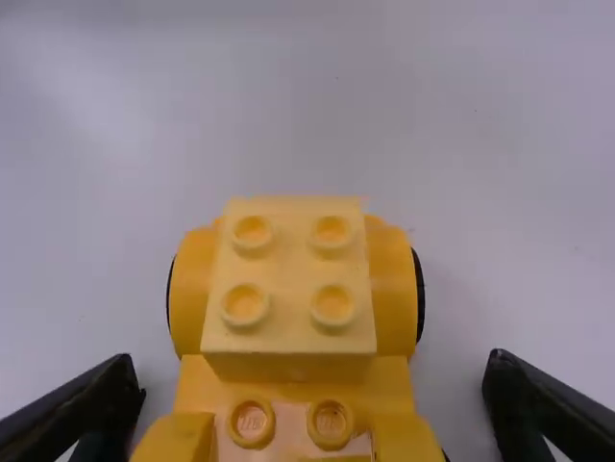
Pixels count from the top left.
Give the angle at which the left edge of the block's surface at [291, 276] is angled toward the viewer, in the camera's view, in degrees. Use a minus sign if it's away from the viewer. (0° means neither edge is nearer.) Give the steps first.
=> Normal (right, down, forward): x=-0.04, y=-0.57, z=-0.82
Result: -5
